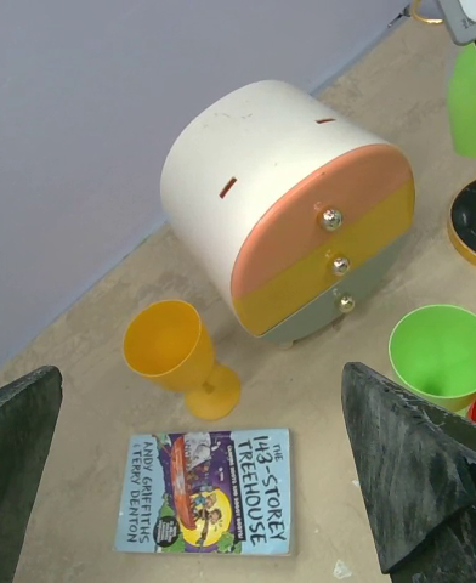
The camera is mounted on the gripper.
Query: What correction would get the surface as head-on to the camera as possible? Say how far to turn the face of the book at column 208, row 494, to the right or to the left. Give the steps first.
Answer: Normal (right, down, forward): x=-0.26, y=-0.55, z=-0.79
Result: Turn it 19° to the right
